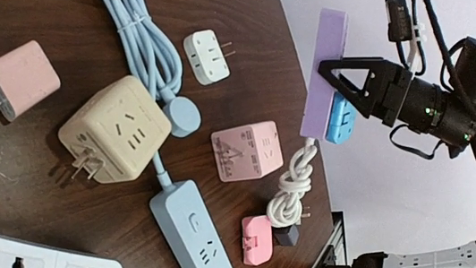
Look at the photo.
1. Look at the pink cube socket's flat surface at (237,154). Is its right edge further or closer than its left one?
closer
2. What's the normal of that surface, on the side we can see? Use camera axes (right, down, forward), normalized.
(-0.52, 0.09, -0.85)
